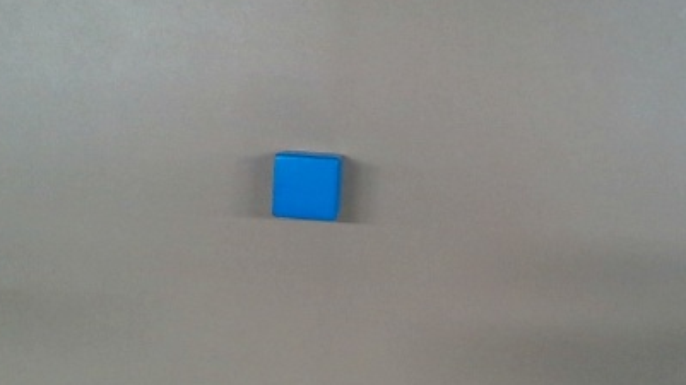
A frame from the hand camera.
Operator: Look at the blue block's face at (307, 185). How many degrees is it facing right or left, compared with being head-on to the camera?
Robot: 6° left
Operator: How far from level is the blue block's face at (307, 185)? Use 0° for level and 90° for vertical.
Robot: 2°
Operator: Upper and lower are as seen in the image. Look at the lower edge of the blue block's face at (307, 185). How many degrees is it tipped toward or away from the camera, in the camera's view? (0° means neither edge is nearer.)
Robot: 6° away
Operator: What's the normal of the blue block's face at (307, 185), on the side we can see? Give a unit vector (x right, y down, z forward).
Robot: (-0.05, 0.12, -0.99)
